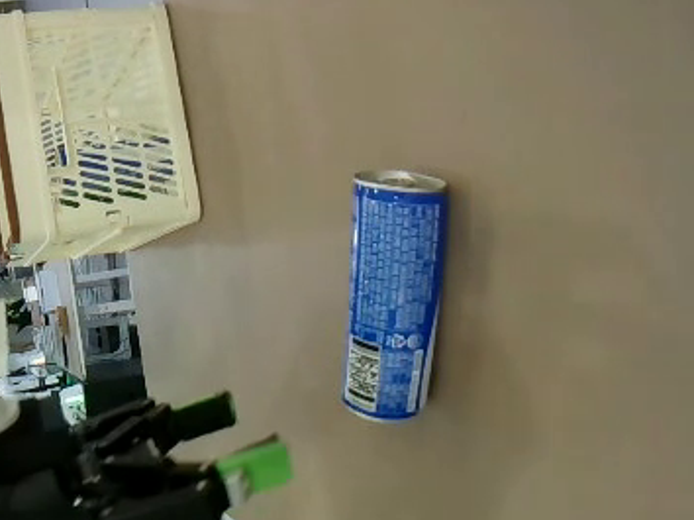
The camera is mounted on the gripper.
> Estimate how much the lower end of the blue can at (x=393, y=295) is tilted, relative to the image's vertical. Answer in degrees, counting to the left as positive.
4
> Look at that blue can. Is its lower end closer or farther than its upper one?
farther
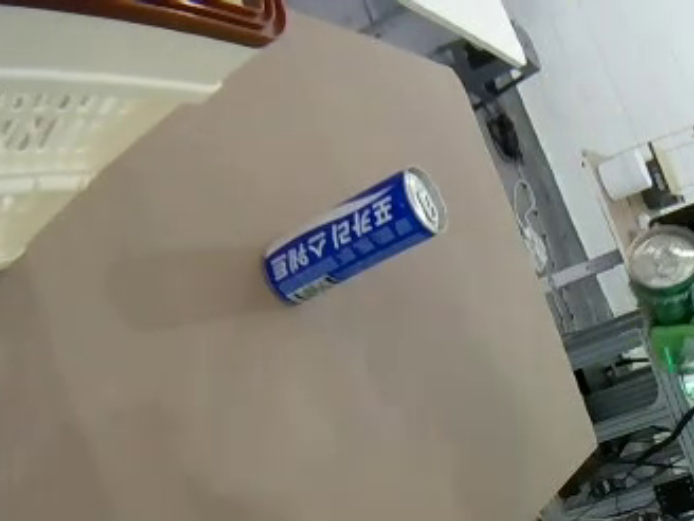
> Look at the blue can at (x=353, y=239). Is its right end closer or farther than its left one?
closer
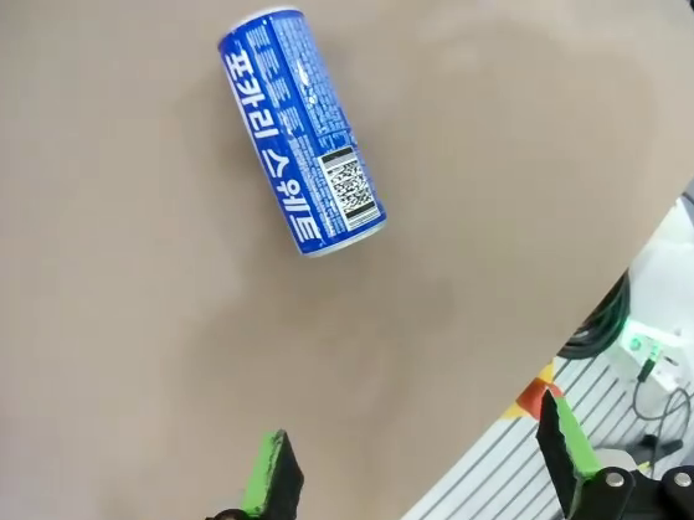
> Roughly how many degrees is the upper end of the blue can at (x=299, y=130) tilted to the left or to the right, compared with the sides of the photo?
to the left by 21°
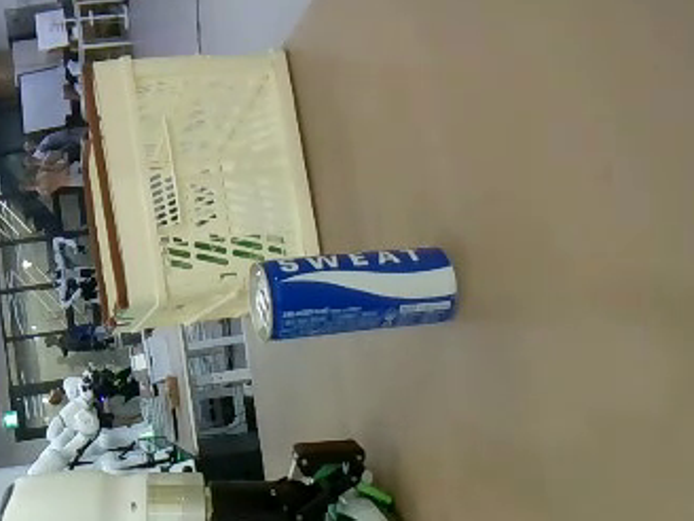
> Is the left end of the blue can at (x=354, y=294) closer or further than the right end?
closer
